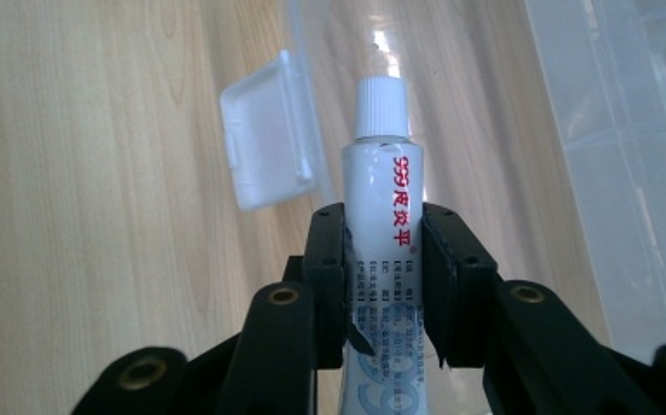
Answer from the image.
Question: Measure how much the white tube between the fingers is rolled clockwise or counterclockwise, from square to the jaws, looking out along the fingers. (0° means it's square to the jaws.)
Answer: 2 deg CCW

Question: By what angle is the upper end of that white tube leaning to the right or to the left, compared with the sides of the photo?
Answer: 2 deg left

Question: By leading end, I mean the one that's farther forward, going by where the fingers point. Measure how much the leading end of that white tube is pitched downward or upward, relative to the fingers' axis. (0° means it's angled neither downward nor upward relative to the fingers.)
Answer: 66 deg up

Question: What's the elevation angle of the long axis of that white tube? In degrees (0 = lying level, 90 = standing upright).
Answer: 1 deg

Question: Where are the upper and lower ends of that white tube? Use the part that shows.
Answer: <381, 77> and <392, 413>

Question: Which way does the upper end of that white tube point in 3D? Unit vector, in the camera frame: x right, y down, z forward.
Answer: [-0.02, -0.99, 0.12]

